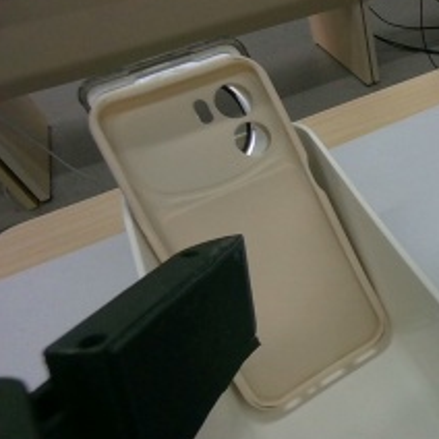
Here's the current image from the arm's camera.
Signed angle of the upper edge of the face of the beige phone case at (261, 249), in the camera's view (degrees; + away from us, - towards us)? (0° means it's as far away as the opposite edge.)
-3
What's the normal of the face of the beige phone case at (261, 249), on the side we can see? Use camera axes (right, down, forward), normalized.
[-0.07, 0.00, -1.00]
